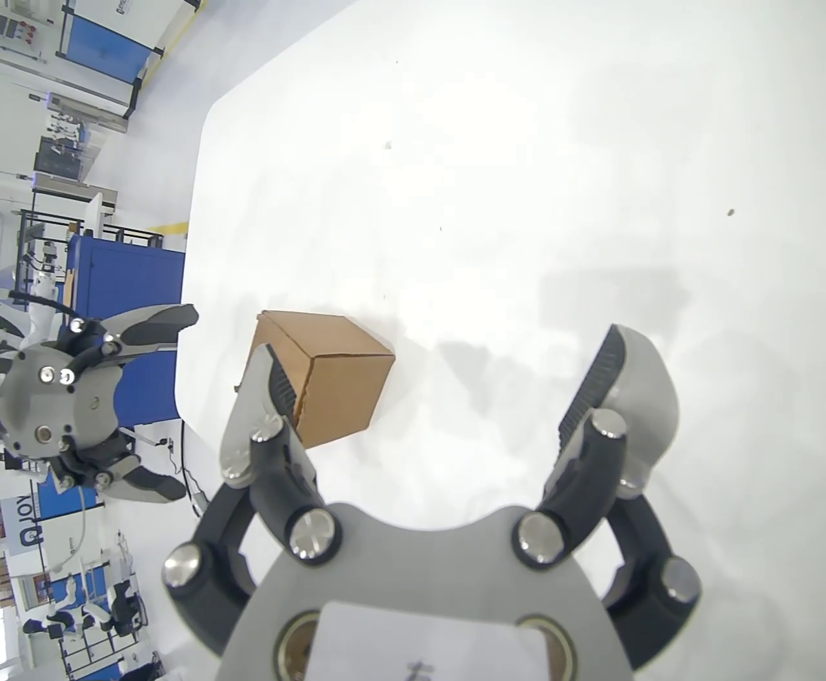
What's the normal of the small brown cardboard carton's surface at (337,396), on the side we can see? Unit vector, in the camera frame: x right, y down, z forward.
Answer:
(0.70, 0.46, -0.55)
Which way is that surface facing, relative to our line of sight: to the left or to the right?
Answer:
To the right
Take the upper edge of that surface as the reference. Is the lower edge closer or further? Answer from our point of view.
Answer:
Further
